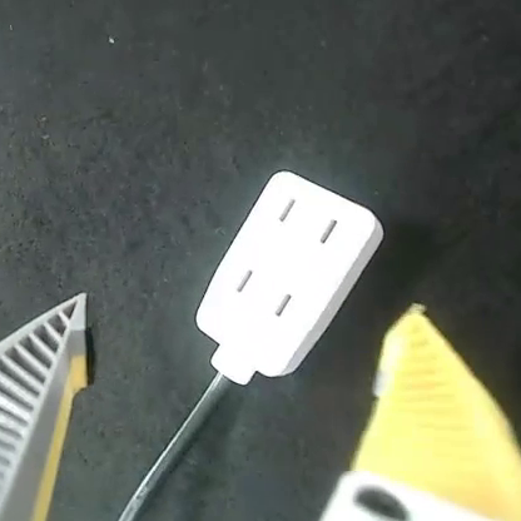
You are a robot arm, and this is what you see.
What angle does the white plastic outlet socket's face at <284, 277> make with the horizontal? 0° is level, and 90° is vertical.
3°
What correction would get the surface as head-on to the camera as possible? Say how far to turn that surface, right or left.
turn it right by 15°
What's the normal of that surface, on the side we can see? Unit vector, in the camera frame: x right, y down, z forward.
[-0.30, -0.13, -0.95]
